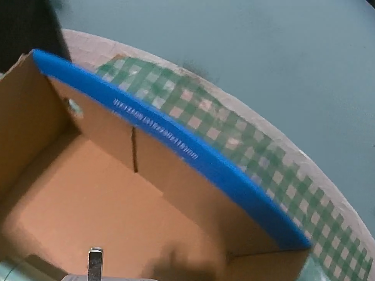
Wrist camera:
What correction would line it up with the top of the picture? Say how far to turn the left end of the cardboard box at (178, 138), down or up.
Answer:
turn it 36° down
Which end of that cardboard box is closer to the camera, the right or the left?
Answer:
right
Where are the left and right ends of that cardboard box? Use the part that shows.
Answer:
(28, 59) and (302, 255)
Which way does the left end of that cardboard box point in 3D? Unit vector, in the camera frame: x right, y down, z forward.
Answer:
x=-0.80, y=-0.59, z=0.15
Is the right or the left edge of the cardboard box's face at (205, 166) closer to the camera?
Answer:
right
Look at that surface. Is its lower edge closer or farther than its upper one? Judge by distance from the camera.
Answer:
farther
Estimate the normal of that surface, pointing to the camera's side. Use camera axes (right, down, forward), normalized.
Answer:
x=-0.56, y=0.61, z=-0.56
